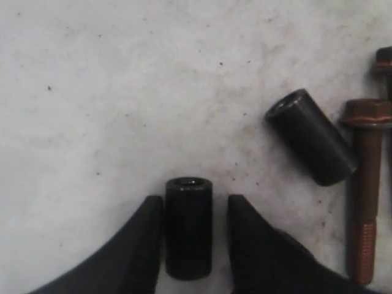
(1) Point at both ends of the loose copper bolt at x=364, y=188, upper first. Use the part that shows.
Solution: x=371, y=98 and x=356, y=283
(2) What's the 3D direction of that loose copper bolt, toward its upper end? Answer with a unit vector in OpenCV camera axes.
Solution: x=-0.04, y=-0.97, z=-0.26
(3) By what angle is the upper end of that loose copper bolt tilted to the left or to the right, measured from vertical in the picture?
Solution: right by 5 deg
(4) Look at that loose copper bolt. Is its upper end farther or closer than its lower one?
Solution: closer
